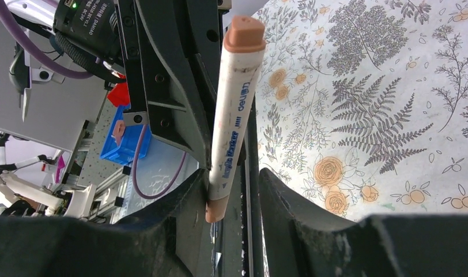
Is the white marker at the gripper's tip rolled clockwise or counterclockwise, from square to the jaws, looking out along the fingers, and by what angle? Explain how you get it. Ends: upper (248, 16); lower (214, 223)
Axis, lower to upper (right, down, forward): x=0.13, y=-0.70, z=-0.70
Fingers: x=0.00, y=-0.76, z=0.65
Result: 8 degrees clockwise
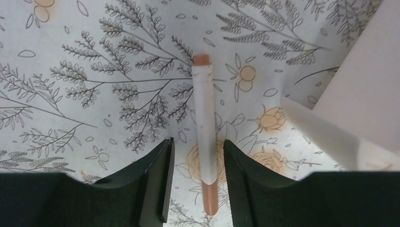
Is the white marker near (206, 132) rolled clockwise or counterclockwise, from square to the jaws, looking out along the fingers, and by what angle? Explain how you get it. Ends: upper (202, 54); lower (211, 215)
Axis, lower to upper (right, down, forward): x=-0.06, y=-0.98, z=-0.20
Fingers: x=0.00, y=-0.76, z=0.65
Result: 4 degrees counterclockwise
